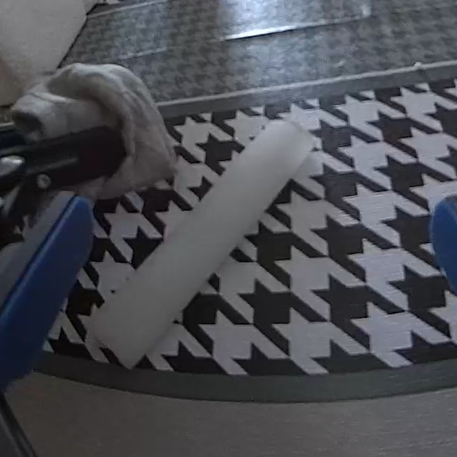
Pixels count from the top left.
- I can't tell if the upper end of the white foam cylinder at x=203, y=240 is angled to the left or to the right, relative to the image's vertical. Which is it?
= Right.
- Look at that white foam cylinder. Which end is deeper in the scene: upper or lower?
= Upper.
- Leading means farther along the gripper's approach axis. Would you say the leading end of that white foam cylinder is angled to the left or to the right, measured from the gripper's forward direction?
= Right.
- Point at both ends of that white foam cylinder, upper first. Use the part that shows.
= x=297, y=123 and x=107, y=351
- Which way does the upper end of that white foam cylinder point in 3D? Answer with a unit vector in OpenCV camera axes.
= [0.61, -0.77, 0.22]
